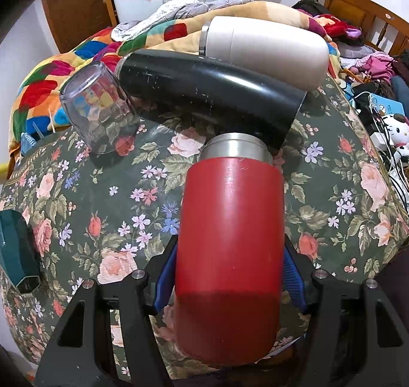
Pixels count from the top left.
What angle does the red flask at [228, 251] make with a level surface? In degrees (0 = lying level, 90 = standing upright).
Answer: 2 degrees.
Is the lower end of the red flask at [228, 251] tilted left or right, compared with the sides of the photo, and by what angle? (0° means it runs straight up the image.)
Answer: Left by 3 degrees.
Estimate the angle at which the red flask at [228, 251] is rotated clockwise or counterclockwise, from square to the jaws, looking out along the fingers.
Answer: Clockwise by 4 degrees.
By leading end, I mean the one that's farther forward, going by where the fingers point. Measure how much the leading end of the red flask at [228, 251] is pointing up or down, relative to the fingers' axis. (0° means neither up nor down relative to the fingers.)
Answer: Up by 57 degrees.
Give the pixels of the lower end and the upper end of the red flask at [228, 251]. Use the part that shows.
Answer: [221, 365] and [234, 133]
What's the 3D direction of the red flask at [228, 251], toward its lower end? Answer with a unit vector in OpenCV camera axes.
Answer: (-0.10, 0.95, -0.29)
